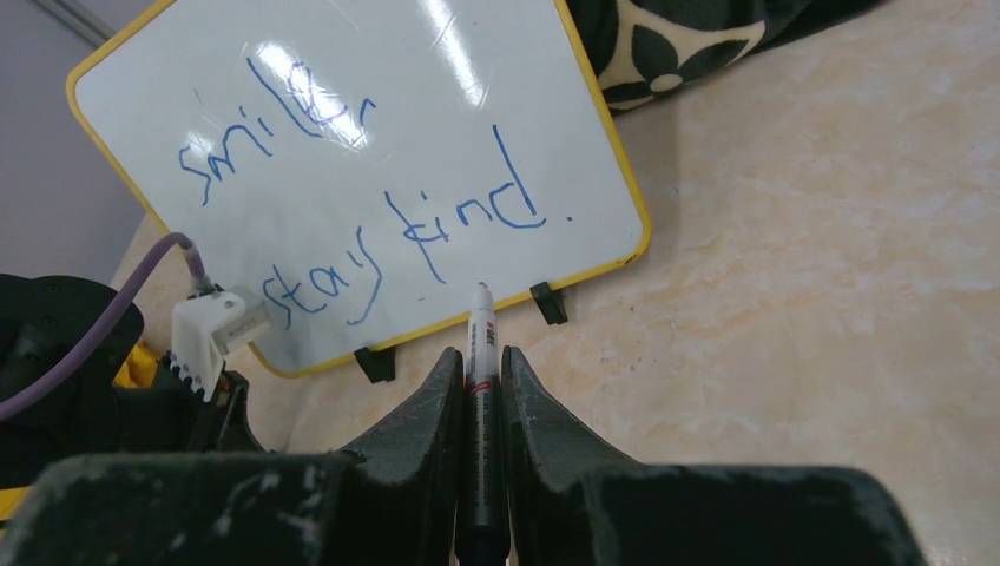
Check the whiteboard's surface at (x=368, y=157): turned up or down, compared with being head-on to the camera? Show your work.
Normal (right, down, forward): [-0.19, 0.45, -0.87]
Result: Down.
